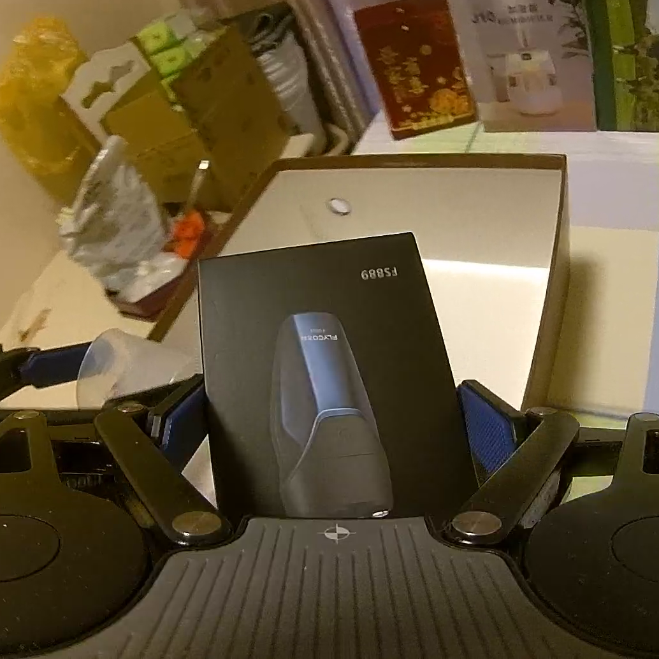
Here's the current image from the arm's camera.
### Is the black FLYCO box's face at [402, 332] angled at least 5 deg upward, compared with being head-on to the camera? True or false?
true

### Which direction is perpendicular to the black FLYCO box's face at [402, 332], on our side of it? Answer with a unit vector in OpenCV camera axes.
(-0.01, -0.36, -0.93)

